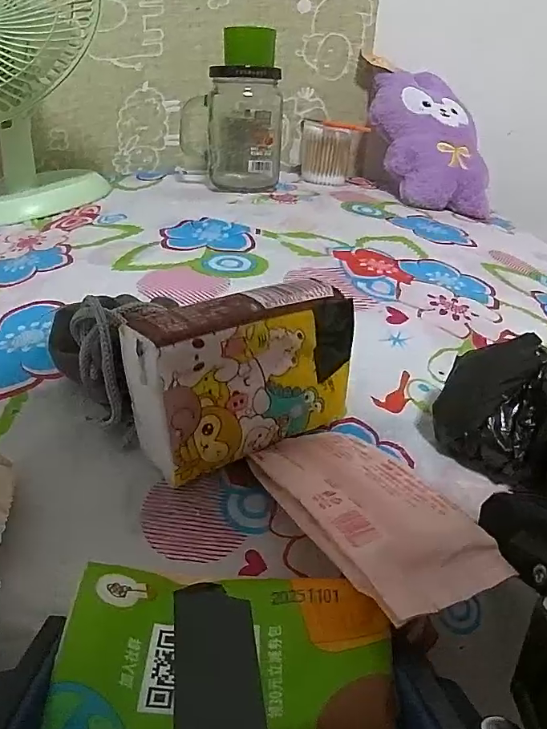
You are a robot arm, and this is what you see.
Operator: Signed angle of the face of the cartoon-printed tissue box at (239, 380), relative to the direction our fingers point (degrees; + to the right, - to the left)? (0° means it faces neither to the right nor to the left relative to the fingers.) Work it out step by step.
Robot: Normal (right, down, forward): x=0.55, y=0.28, z=-0.79
Fingers: x=-0.12, y=0.00, z=0.99
Result: 29
